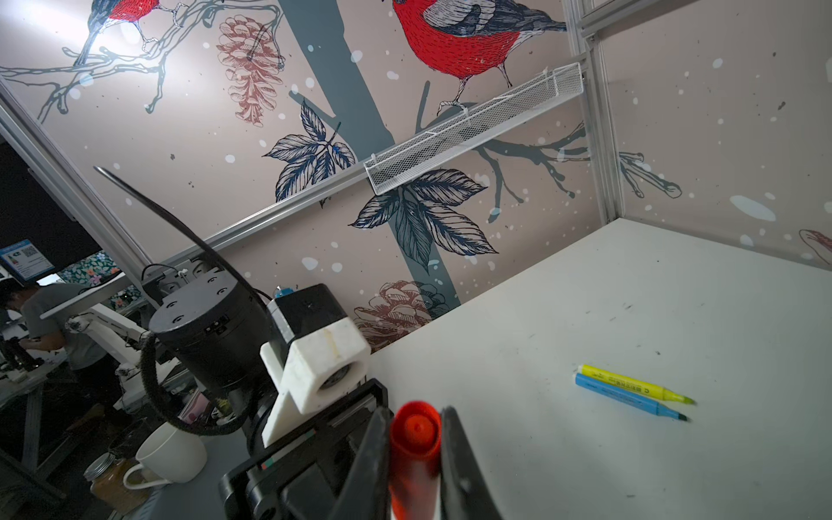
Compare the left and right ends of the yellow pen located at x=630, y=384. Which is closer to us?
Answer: Right
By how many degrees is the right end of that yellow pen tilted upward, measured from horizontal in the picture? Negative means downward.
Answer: -17
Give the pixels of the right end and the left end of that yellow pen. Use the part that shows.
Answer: x=694, y=403 and x=578, y=368
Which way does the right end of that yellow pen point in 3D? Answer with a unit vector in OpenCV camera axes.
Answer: (0.69, 0.06, -0.72)
